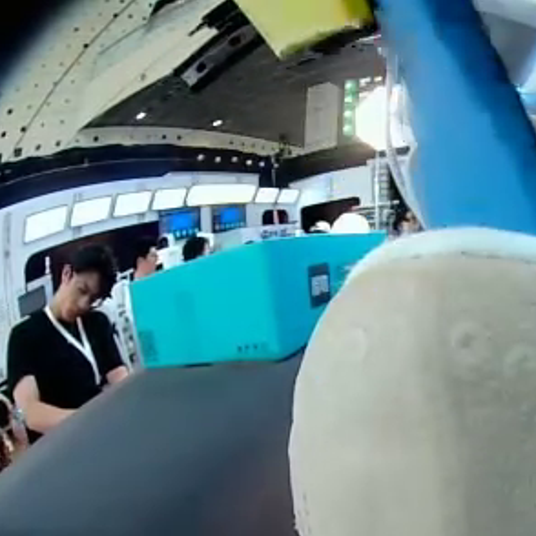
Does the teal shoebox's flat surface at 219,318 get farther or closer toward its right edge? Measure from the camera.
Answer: closer
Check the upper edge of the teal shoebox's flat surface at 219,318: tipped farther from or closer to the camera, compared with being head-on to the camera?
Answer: closer
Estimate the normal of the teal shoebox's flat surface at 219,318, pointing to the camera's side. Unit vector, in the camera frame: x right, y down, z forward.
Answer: (-0.59, 0.13, -0.79)
